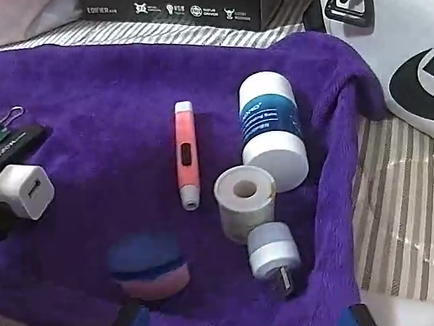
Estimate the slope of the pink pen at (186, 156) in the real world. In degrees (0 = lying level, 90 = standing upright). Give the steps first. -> Ends: upper (183, 101); lower (191, 210)
Axis, lower to upper (right, down, forward): x=-0.10, y=-0.74, z=0.66
Up: x=-0.09, y=-0.70, z=-0.71
Result: 3°.
